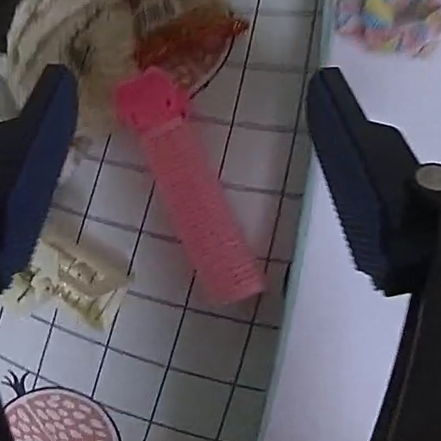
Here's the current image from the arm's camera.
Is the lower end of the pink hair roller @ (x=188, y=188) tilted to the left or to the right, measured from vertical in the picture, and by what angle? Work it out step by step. Ends: lower (x=239, y=303); upper (x=140, y=71)
Result: 23° right.
